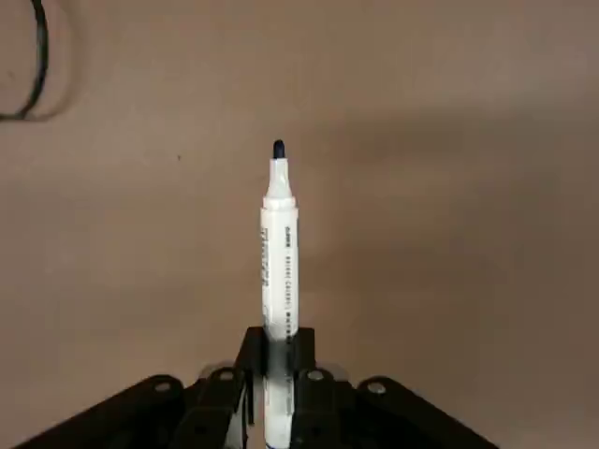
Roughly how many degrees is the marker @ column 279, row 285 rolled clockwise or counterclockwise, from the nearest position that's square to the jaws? clockwise by 1°
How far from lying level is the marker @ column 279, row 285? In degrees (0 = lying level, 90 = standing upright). 9°
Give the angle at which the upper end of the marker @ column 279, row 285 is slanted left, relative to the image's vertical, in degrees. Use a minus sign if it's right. 0
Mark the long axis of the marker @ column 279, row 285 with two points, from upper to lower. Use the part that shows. column 280, row 140 and column 279, row 448
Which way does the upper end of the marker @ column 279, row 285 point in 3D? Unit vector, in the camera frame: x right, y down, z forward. [0.01, -1.00, -0.06]
